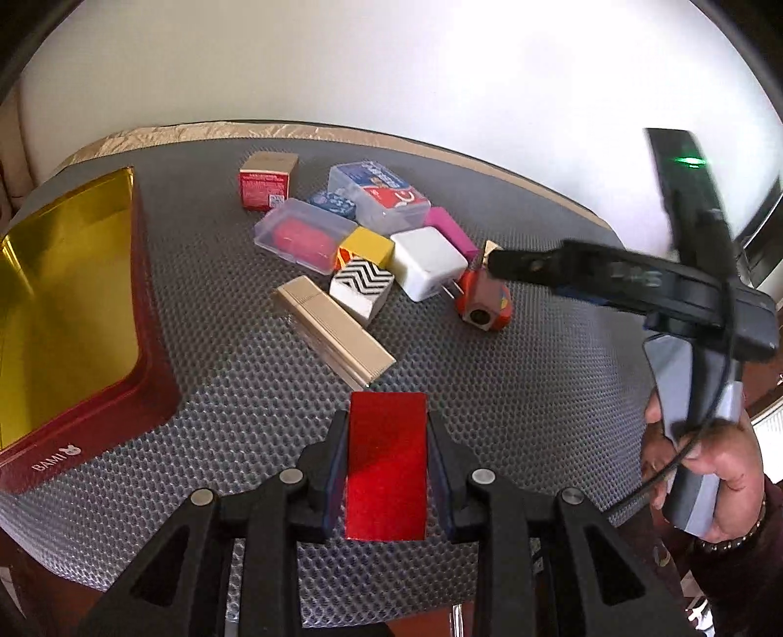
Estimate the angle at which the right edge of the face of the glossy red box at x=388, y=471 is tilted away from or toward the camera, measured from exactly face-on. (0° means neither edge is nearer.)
Away from the camera by 1 degree
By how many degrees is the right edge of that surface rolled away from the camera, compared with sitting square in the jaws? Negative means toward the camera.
0
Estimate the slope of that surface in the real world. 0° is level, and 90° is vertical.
18 degrees
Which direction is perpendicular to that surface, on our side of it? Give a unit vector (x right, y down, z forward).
[0.02, -0.42, -0.91]
